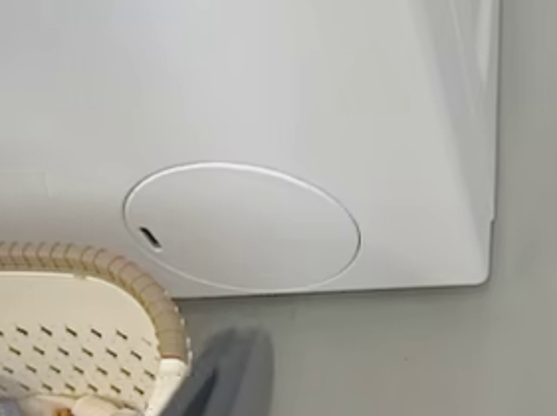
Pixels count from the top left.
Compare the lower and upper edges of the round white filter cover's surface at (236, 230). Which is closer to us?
upper
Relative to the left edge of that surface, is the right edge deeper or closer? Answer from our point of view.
closer
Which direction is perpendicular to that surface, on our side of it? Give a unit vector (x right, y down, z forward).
(-0.14, 0.83, -0.54)
